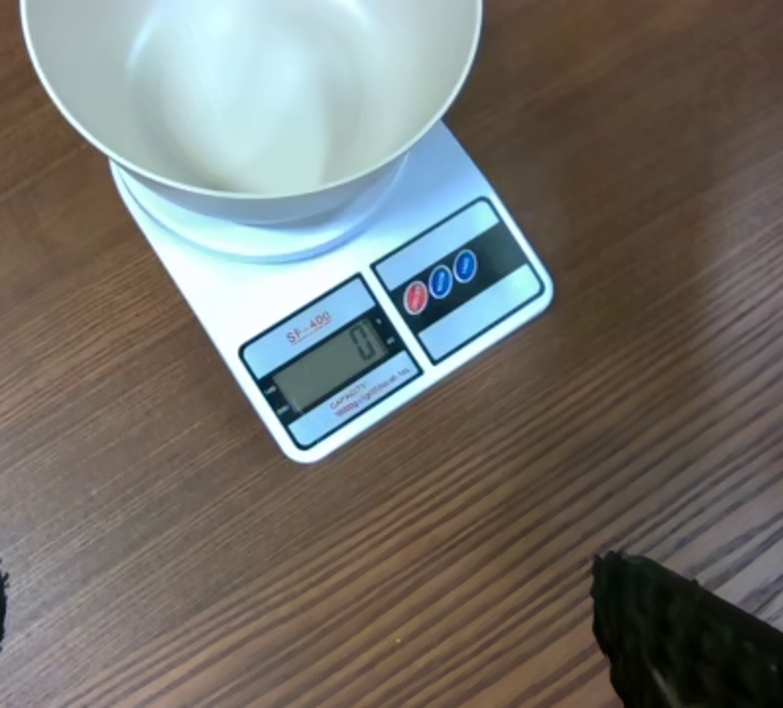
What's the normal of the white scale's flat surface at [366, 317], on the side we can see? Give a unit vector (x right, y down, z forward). x=0.21, y=-0.10, z=-0.97
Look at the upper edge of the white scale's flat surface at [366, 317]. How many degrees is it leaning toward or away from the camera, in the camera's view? 9 degrees away
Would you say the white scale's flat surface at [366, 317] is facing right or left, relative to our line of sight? right
